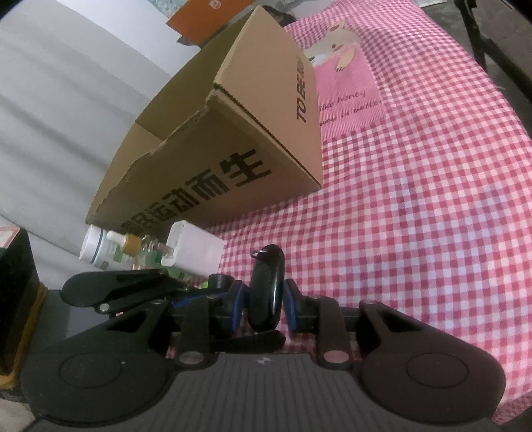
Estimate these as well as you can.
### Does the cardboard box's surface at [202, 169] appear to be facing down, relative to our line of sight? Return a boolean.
true

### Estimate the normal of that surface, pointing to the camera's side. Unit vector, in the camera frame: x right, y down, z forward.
(-0.06, 0.90, -0.44)

